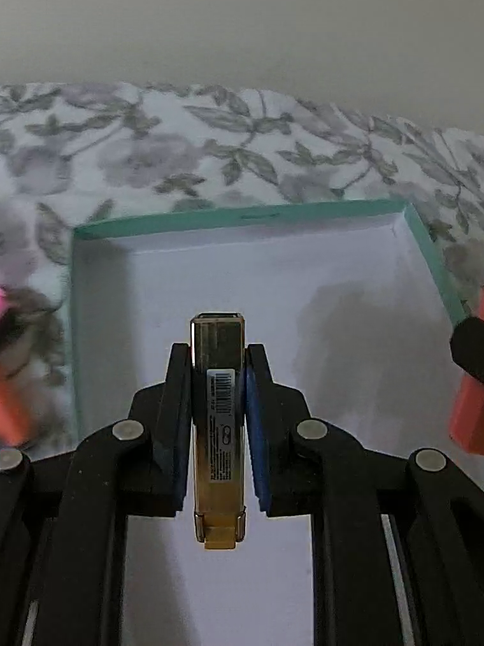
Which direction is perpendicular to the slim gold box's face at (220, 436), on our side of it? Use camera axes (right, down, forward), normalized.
[0.06, 0.06, -1.00]
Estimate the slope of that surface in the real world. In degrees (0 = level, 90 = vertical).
27°
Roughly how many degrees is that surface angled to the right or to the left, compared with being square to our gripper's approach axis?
2° to the left
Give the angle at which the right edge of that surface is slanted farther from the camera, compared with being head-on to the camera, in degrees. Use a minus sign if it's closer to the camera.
0
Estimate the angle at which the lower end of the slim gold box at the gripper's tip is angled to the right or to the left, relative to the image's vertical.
0°
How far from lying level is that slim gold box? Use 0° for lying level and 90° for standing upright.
26°
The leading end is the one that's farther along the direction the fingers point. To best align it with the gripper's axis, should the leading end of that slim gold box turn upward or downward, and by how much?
Turn it 68° downward
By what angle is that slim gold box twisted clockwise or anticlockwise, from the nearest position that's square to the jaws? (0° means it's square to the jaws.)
0°
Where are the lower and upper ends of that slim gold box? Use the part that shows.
(218, 550) and (219, 313)
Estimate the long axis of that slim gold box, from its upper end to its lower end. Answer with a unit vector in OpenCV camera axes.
[0.00, 1.00, 0.06]
